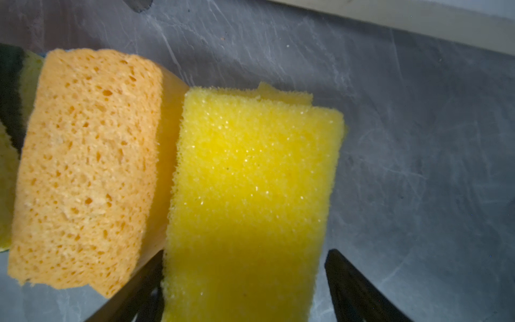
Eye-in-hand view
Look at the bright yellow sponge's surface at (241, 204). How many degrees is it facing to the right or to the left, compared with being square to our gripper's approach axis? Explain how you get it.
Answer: Normal (right, down, forward): (-0.01, 0.04, -1.00)
Fingers: (-0.04, -0.47, 0.88)
Result: 3 degrees left
